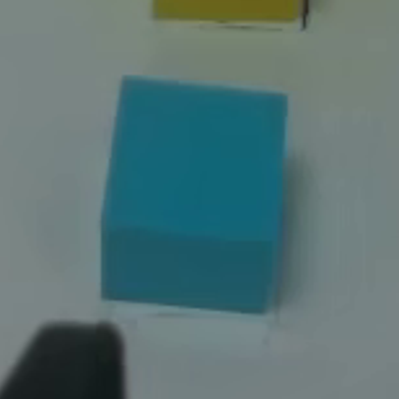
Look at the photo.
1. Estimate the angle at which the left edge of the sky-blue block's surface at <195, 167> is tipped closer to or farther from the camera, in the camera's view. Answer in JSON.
{"direction": "closer", "degrees": 5}
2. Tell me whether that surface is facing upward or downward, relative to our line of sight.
Up.
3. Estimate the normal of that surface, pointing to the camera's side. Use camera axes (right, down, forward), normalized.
[0.08, -0.50, -0.86]
